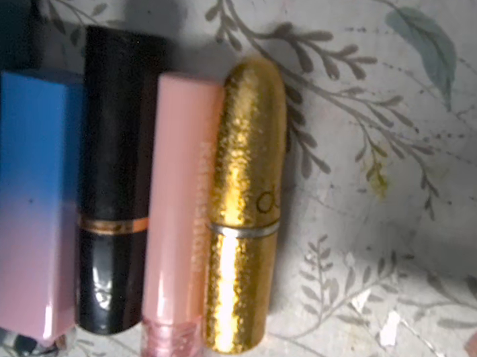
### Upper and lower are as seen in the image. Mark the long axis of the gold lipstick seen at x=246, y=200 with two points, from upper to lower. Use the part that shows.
x=256, y=57 and x=236, y=353

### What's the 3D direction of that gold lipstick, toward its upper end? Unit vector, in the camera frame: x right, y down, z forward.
x=0.06, y=-0.97, z=-0.23

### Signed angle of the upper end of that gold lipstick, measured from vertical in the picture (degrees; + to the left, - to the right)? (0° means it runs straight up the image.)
-4

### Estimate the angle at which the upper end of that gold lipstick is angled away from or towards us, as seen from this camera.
17° towards us.

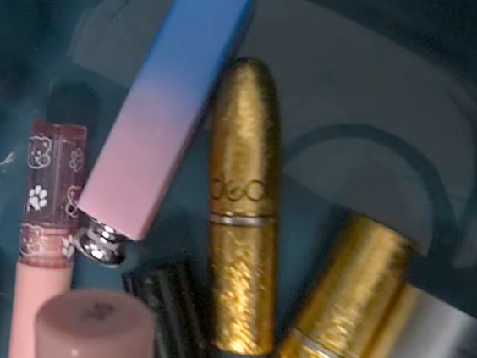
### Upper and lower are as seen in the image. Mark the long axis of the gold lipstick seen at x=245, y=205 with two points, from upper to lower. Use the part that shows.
x=246, y=58 and x=244, y=354

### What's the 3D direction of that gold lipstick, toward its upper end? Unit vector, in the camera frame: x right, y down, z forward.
x=0.00, y=-1.00, z=-0.04

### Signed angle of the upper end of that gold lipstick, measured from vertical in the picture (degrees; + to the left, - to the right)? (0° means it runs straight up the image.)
0

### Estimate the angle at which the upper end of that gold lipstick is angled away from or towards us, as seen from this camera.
5° towards us.

